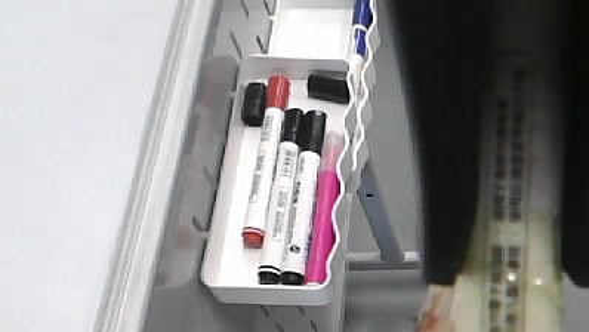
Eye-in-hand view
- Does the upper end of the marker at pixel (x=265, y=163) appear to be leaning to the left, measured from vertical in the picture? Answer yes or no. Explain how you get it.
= Ends: upper (x=280, y=75); lower (x=250, y=247)
Result: No.
